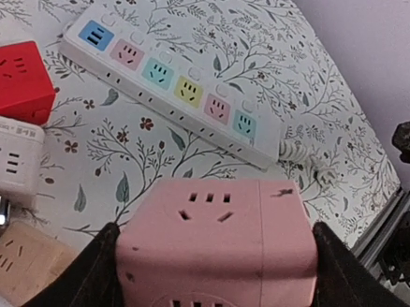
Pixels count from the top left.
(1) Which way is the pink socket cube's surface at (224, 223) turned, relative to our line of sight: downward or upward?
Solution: up
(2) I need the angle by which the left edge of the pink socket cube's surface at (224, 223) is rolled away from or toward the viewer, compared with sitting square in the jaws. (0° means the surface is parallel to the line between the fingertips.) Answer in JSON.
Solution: {"direction": "toward", "degrees": 1}
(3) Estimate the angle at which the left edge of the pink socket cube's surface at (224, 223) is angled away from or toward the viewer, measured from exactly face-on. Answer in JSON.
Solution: {"direction": "toward", "degrees": 3}
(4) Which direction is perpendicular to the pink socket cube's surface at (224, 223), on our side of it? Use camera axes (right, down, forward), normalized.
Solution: x=0.00, y=-0.85, z=-0.53
